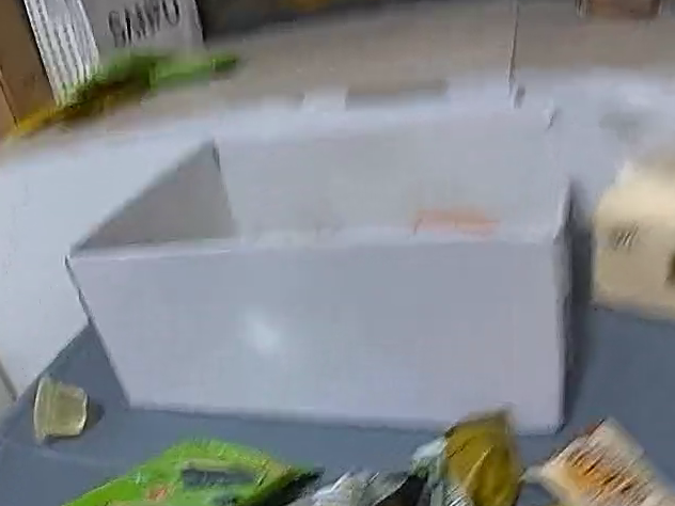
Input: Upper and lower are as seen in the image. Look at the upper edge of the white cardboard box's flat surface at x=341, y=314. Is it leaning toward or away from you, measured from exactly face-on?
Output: toward me
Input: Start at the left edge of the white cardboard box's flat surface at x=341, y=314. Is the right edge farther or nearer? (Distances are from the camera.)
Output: nearer
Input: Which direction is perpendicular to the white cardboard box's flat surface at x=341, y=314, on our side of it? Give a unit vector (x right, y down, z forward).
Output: x=-0.29, y=0.50, z=-0.82
